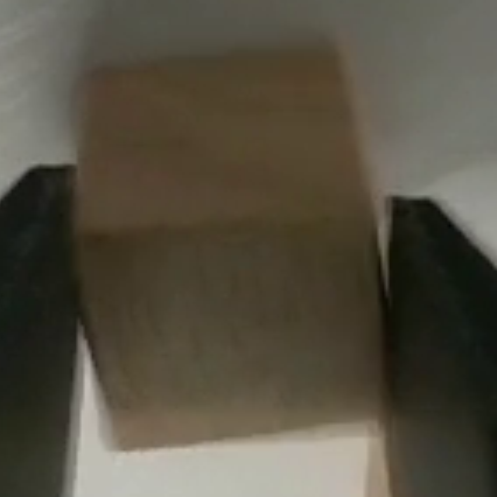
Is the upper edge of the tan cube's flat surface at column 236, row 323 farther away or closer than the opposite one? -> closer
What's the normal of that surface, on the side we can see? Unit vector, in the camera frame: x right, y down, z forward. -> x=0.01, y=0.55, z=-0.83
